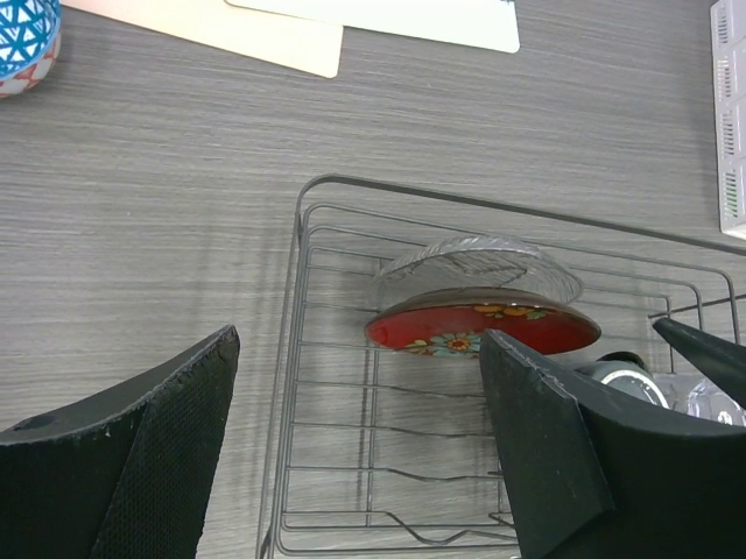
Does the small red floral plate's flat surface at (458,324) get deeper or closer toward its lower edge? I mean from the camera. deeper
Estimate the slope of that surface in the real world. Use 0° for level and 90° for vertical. 82°
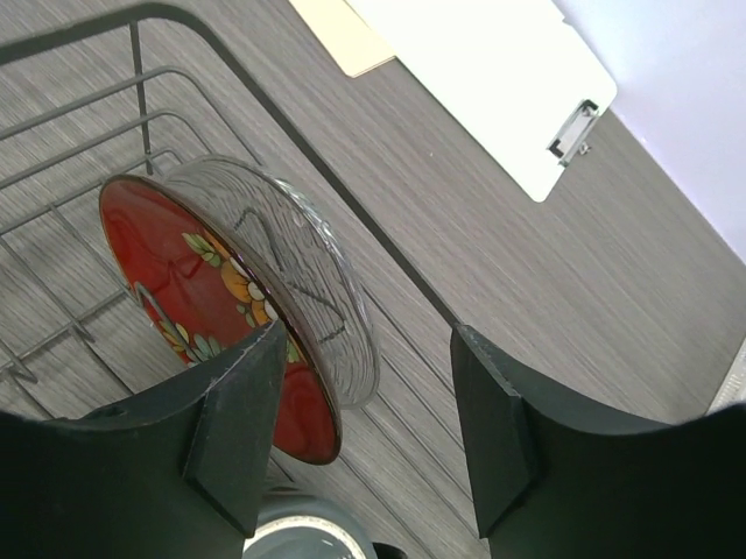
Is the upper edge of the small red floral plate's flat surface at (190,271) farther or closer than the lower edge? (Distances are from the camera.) closer
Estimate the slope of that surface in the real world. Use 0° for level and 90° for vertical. 82°
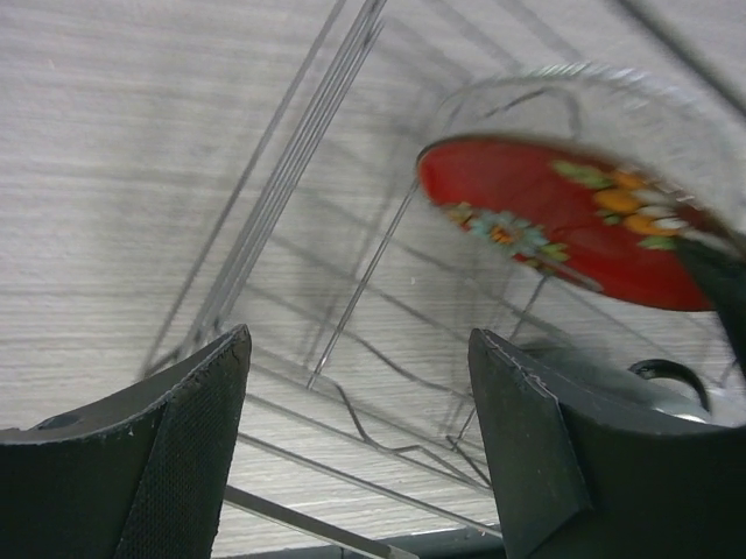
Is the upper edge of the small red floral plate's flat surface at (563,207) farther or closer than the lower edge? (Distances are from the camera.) closer
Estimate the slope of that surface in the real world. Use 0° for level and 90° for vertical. 81°
